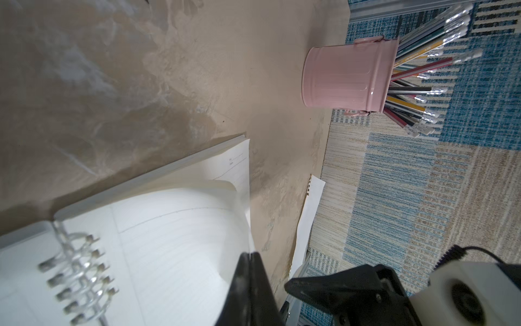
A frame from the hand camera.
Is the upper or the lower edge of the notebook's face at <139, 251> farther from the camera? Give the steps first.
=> Normal (right, down, forward): x=0.84, y=0.18, z=-0.51
Result: The lower edge.
